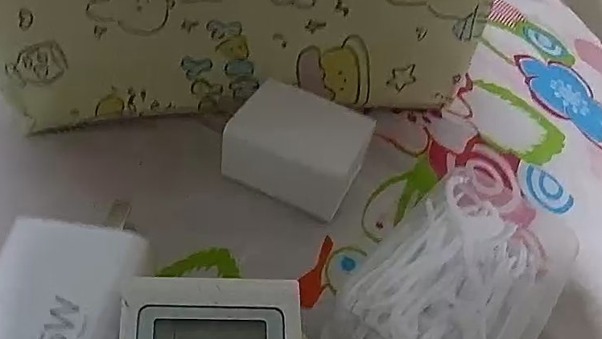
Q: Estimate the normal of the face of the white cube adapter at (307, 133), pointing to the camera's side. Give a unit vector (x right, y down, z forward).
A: [0.16, -0.66, -0.73]
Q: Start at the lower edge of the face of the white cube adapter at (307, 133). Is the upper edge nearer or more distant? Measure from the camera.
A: more distant
